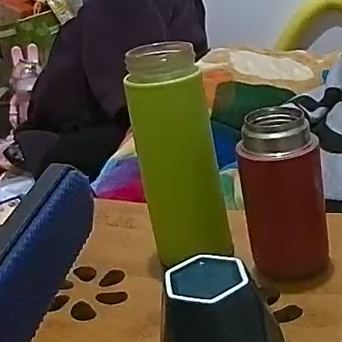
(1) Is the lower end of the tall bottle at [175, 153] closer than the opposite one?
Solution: no
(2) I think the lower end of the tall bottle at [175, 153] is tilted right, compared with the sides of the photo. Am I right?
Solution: yes
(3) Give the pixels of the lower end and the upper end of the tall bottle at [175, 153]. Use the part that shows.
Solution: [197, 262] and [158, 43]
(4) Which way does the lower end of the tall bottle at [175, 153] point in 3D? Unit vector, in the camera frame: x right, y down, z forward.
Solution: x=0.16, y=0.91, z=0.38
